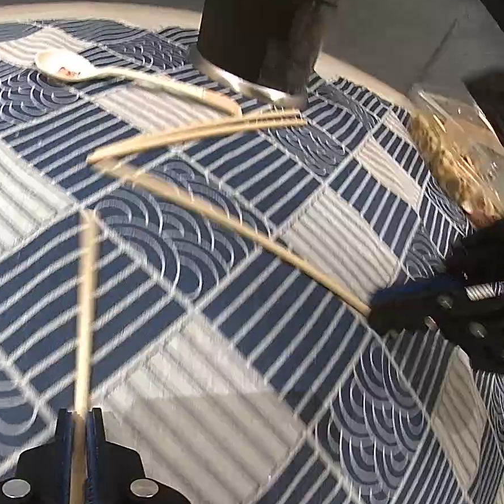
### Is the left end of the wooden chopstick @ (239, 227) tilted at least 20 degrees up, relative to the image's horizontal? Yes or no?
yes

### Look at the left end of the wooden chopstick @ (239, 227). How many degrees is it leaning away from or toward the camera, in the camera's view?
5 degrees toward

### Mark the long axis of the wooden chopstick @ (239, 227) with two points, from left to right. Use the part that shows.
(96, 161) and (369, 313)

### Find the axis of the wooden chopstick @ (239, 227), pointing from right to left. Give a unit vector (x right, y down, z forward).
(-0.87, -0.47, -0.13)

